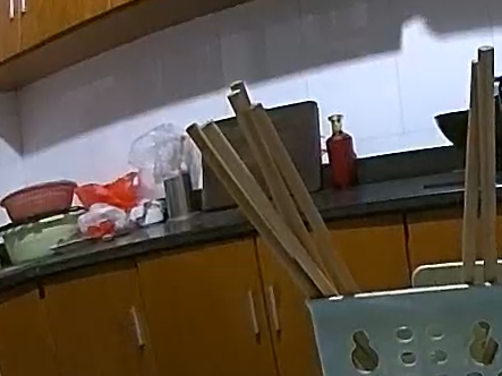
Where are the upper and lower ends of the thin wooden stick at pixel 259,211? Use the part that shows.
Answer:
195,122 and 325,300
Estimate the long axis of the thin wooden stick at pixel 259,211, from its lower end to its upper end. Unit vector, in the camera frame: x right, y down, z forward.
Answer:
x=-0.58, y=-0.78, z=-0.26
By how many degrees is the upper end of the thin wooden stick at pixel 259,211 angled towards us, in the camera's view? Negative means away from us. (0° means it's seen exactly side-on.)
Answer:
17
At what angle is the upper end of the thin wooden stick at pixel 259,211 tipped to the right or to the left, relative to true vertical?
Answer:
left by 27 degrees
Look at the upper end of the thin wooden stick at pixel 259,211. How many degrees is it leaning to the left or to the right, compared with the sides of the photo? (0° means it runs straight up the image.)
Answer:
left by 36 degrees
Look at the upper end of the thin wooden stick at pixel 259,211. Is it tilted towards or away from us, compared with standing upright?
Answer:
towards
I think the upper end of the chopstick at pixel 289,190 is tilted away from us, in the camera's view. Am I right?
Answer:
no
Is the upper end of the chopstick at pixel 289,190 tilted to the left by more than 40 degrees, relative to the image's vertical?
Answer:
no
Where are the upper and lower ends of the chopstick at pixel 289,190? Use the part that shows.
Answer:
232,84 and 348,296
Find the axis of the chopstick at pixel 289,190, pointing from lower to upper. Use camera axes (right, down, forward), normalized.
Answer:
x=-0.49, y=-0.84, z=-0.24
